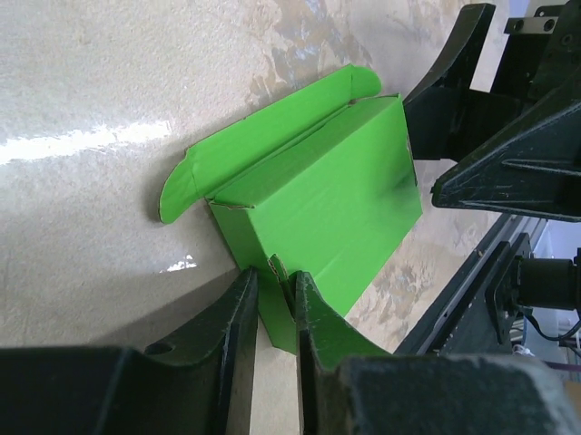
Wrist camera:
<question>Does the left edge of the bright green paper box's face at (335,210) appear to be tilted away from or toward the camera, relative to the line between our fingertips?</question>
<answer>toward</answer>
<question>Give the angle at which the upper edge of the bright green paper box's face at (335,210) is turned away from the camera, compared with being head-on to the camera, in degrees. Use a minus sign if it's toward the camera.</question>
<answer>-5</answer>
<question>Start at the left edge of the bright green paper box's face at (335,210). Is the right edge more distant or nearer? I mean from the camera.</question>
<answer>more distant</answer>
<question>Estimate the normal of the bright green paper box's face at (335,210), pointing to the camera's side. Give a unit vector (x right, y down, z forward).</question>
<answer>[0.72, 0.06, -0.69]</answer>
